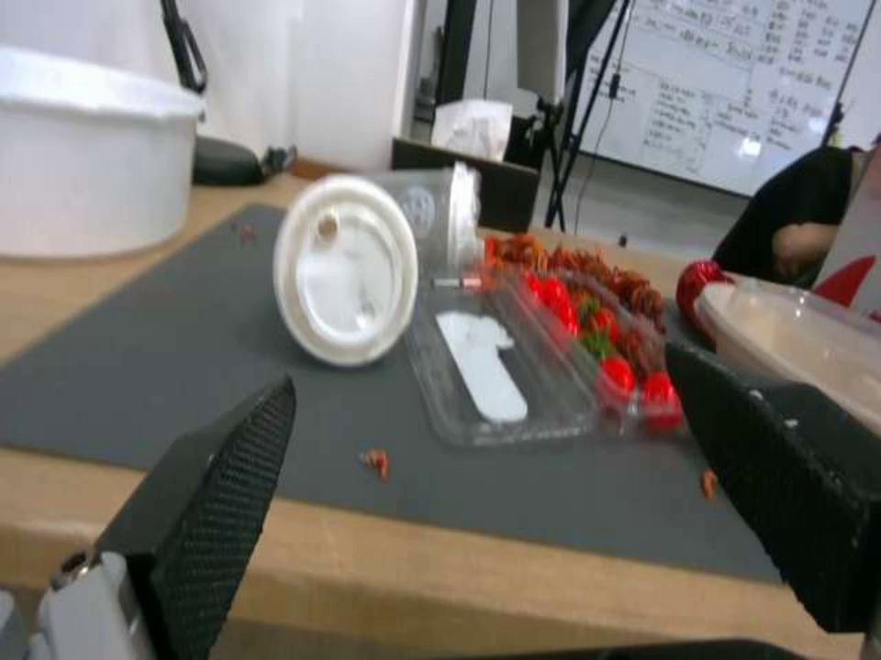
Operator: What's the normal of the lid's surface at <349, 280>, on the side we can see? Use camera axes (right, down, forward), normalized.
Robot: (0.27, 0.20, -0.94)
